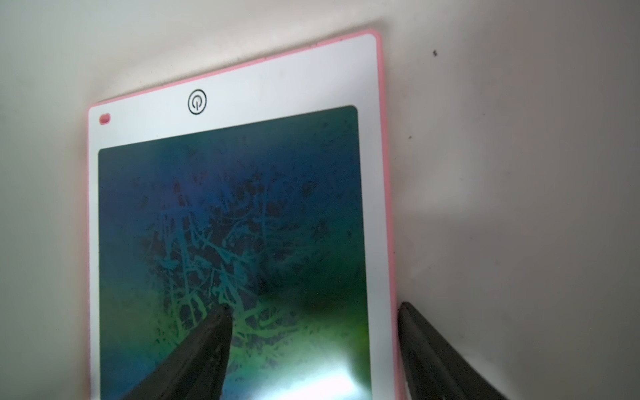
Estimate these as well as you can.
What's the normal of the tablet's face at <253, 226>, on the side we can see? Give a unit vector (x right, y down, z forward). [-0.27, 0.02, -0.96]
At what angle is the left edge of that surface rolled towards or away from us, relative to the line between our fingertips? away by 16 deg
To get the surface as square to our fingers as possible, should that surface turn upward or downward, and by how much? turn it down by 26 deg
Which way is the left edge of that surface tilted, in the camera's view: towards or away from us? away
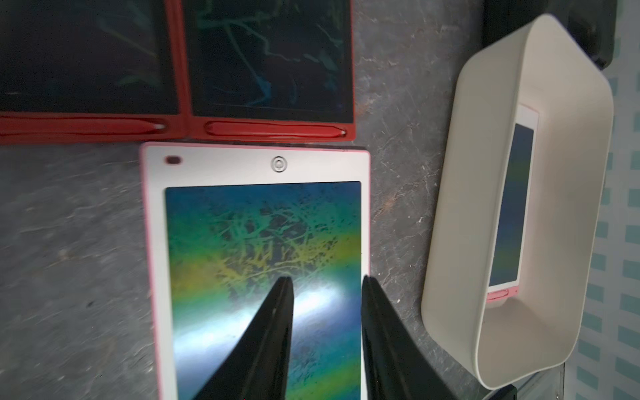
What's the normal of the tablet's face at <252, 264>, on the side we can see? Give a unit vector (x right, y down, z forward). [0.44, 0.00, -0.90]
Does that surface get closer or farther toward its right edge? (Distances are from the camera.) farther
